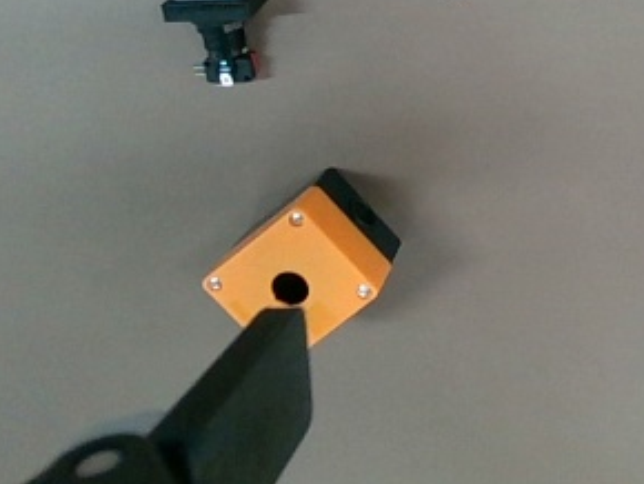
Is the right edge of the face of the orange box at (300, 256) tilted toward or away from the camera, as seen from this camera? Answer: toward the camera
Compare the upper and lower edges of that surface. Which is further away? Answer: the lower edge
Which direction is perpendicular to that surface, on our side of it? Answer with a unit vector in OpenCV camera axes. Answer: x=-0.29, y=0.41, z=-0.86
